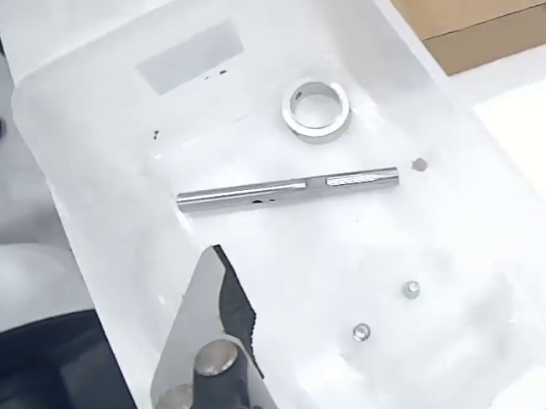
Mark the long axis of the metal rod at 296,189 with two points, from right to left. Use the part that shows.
399,175 and 176,205
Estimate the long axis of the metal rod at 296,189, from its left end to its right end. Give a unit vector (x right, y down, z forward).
(0.97, -0.14, -0.20)
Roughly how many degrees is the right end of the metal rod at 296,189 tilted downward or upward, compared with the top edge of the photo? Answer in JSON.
{"direction": "up", "degrees": 8}
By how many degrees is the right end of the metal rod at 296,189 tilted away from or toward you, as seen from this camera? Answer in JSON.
{"direction": "toward", "degrees": 9}
